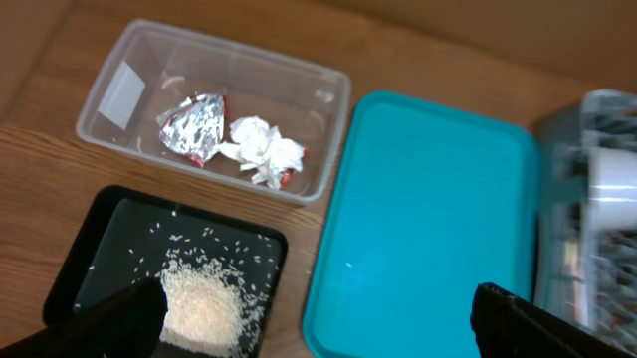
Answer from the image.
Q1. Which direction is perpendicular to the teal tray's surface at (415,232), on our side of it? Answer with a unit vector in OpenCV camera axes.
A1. [0.06, -0.26, -0.96]

